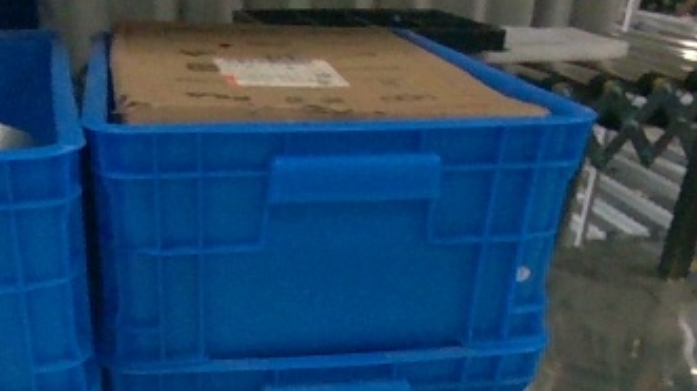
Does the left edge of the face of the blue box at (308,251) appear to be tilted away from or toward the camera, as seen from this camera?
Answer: Toward.
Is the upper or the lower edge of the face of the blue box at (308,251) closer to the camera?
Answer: Upper.
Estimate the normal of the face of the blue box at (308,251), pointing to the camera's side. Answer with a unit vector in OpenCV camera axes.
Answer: (0.26, 0.33, -0.91)
